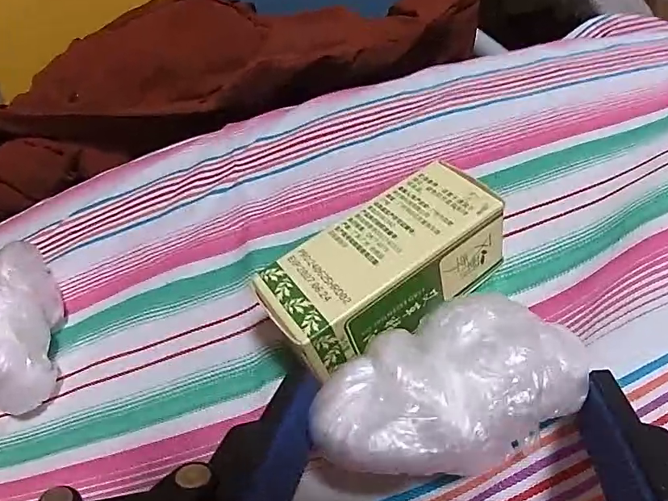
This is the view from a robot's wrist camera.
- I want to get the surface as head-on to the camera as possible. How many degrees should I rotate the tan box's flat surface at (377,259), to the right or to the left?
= Turn it right by 13°
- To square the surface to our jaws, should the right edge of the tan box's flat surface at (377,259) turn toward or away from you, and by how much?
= Turn it away from me by 4°
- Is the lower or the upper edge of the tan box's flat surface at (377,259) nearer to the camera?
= Lower
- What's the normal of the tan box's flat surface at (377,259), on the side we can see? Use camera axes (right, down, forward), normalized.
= (-0.24, -0.65, -0.73)
